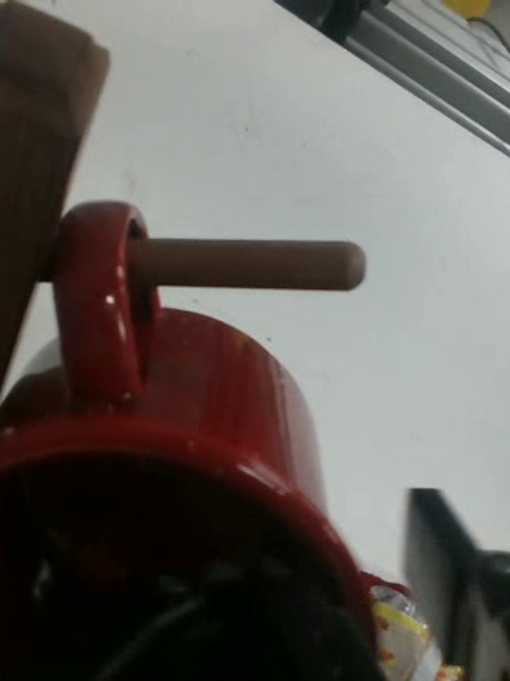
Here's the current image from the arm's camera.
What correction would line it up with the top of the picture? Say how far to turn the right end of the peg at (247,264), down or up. turn it up by 1 degree
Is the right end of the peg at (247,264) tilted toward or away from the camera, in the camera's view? toward
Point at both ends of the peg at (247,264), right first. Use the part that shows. (366,267) and (129,262)
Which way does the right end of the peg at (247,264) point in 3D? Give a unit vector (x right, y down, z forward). (0.99, 0.04, -0.15)
